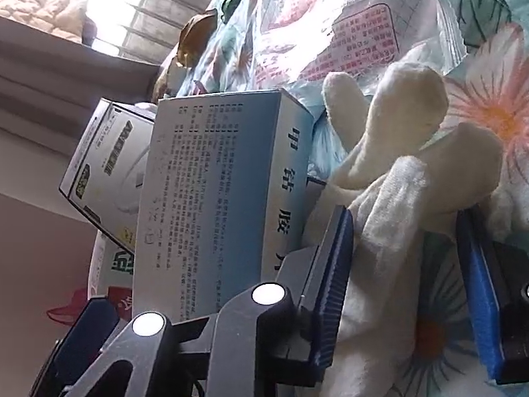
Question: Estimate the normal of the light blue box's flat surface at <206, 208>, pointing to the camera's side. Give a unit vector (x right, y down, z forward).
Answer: x=-0.52, y=-0.13, z=-0.84

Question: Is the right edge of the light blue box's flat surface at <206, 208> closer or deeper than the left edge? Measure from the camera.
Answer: Closer.

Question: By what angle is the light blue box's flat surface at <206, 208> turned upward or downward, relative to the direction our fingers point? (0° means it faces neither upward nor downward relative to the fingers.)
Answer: Upward by 33 degrees.

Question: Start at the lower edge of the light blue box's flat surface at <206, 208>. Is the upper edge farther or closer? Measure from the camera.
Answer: Farther.

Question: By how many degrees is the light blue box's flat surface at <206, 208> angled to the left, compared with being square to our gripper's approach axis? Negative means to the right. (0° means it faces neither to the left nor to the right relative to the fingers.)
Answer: 15

